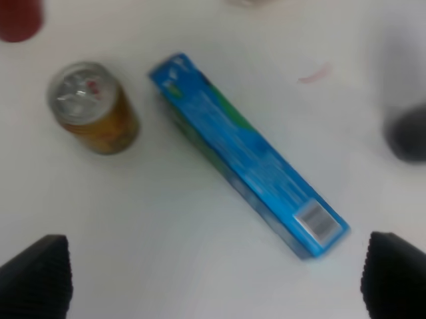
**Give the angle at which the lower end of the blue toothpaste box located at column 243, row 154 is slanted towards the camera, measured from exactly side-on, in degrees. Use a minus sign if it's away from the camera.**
11

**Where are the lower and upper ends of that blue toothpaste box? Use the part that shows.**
column 329, row 250 and column 160, row 62

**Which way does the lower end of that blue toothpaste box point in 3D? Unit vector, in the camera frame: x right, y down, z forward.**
x=0.64, y=0.74, z=-0.21

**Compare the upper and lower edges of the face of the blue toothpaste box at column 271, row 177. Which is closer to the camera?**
lower

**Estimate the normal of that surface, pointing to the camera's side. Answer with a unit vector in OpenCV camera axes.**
x=0.00, y=-0.29, z=-0.96

